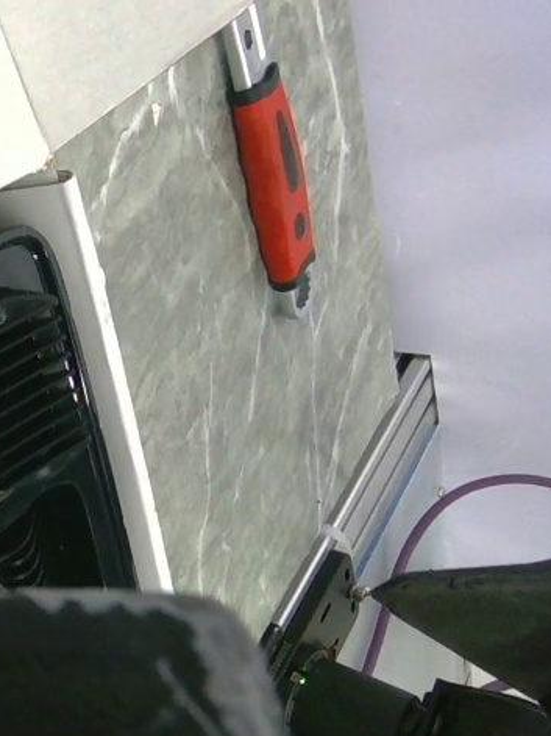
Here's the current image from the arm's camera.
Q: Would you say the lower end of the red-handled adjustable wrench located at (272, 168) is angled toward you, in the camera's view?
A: no
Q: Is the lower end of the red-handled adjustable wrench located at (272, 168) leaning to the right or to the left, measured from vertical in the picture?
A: to the right
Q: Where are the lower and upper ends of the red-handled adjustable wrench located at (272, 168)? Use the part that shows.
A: (303, 317) and (239, 10)
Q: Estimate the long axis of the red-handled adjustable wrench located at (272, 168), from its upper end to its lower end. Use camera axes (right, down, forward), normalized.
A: (0.16, 0.78, 0.60)
